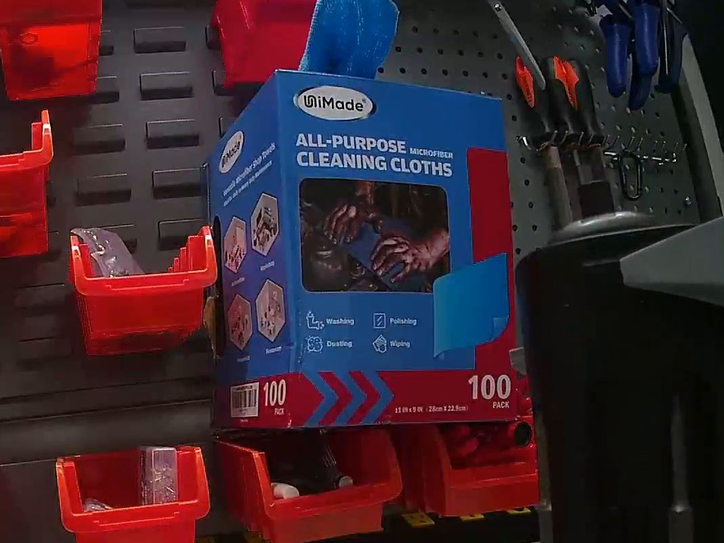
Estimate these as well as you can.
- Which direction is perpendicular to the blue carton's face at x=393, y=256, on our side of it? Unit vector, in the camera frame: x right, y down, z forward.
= (0.49, -0.19, -0.85)
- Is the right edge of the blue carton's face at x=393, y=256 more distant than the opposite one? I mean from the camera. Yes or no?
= Yes
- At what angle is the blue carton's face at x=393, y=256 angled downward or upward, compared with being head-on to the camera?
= 14° up
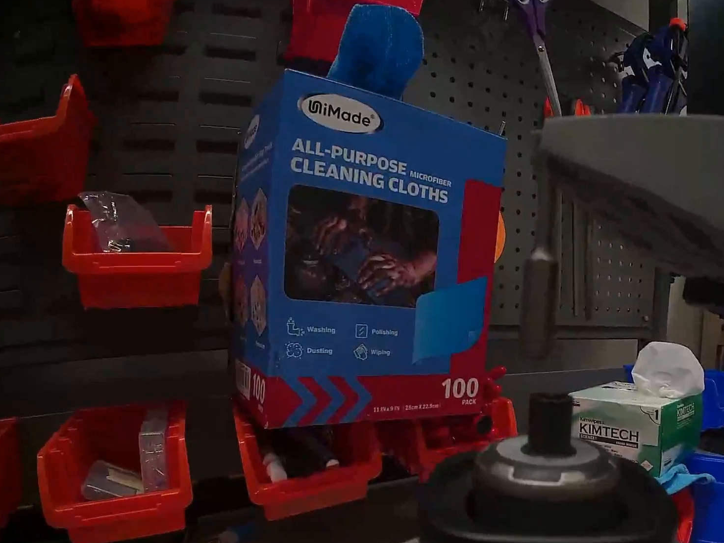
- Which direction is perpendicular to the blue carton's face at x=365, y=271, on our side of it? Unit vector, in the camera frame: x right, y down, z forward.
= (0.36, -0.01, -0.93)
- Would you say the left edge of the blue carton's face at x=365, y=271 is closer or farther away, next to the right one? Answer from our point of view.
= Closer
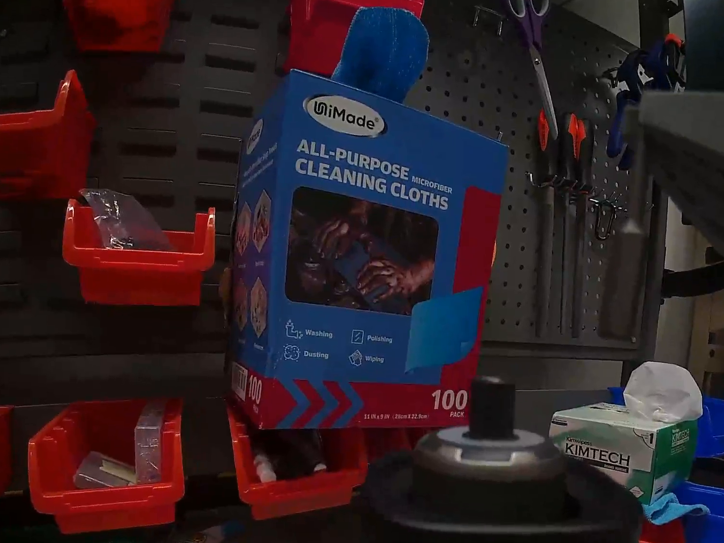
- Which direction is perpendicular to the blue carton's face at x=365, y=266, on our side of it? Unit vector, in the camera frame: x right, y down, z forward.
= (0.39, -0.03, -0.92)
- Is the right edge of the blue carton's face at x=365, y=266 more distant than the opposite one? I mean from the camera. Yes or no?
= Yes
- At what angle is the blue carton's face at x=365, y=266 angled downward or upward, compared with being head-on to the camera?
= 2° up
